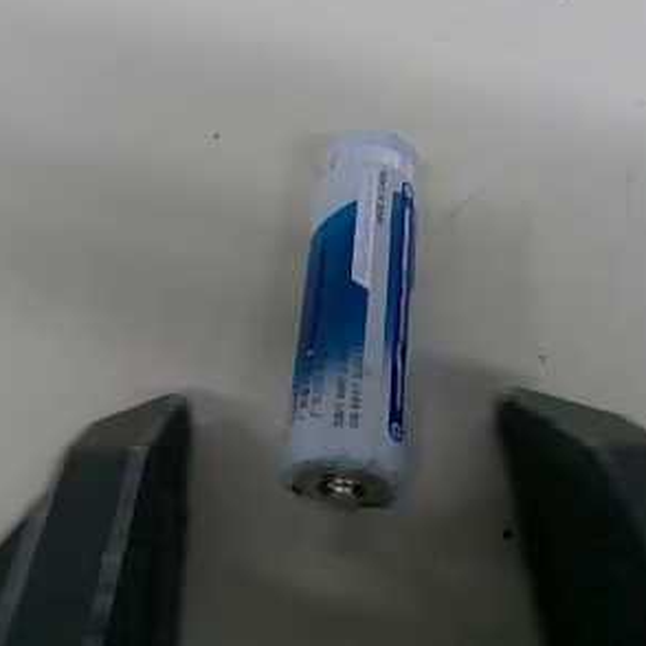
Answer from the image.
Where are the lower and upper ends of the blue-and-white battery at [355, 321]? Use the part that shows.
[340, 506] and [369, 132]
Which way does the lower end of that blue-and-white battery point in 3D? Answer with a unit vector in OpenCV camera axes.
[-0.08, 0.79, -0.60]
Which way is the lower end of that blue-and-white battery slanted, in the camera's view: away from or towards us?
Towards
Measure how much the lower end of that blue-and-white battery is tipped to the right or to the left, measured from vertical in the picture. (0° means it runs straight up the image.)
Left by 4°
